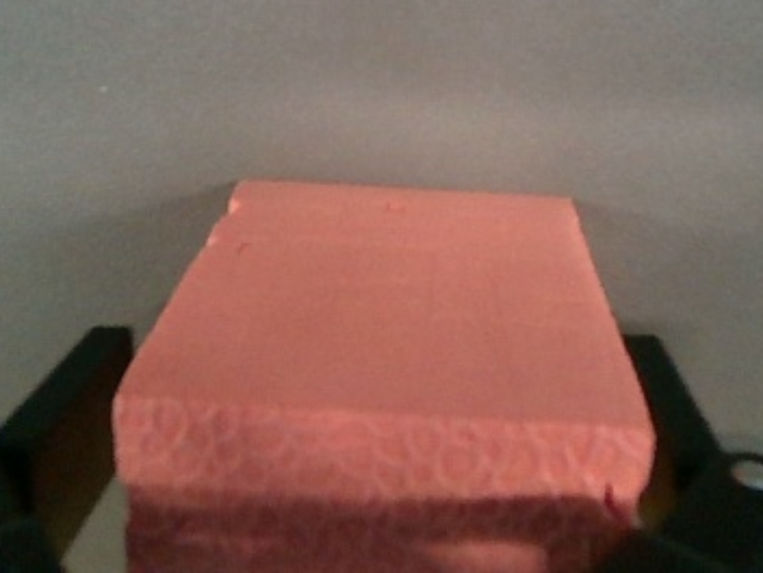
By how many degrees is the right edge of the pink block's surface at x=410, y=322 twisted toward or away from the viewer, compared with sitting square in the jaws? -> away from the viewer by 4 degrees
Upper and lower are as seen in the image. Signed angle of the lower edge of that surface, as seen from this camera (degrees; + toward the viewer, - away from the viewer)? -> 57
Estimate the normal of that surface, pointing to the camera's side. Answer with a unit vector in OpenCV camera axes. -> (0.03, -0.86, -0.51)
